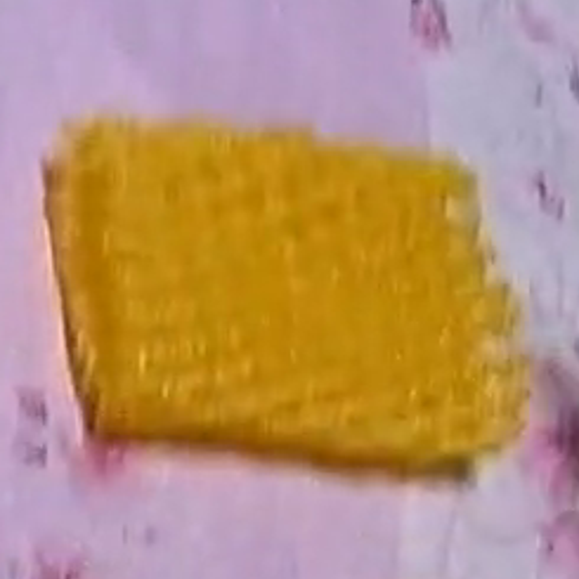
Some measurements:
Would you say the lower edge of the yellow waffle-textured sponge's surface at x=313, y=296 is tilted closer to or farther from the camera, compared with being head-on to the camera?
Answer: closer
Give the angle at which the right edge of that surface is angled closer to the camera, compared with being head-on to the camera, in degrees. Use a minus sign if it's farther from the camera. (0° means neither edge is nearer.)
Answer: -38
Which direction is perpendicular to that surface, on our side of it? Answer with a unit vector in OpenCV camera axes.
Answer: x=0.56, y=-0.37, z=-0.74
